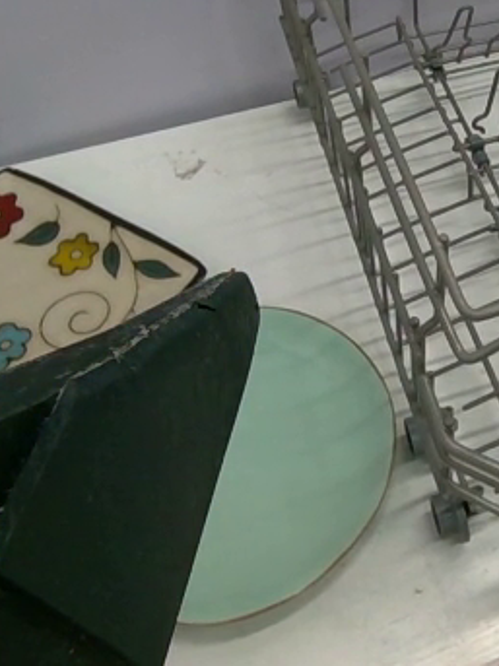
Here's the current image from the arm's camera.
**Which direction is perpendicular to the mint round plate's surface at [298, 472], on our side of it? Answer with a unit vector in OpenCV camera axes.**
(-0.24, -0.55, -0.80)

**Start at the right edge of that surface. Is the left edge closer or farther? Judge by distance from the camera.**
Farther.

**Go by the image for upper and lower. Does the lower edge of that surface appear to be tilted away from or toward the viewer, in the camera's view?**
Toward the viewer.

